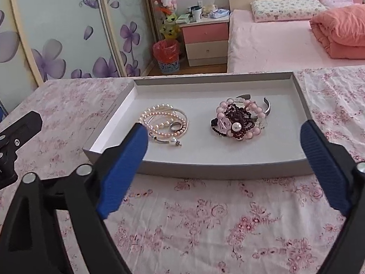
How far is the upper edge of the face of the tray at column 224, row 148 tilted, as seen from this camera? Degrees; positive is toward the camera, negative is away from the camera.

-40

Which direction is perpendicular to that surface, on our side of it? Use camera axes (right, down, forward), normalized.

[-0.22, -0.68, -0.70]

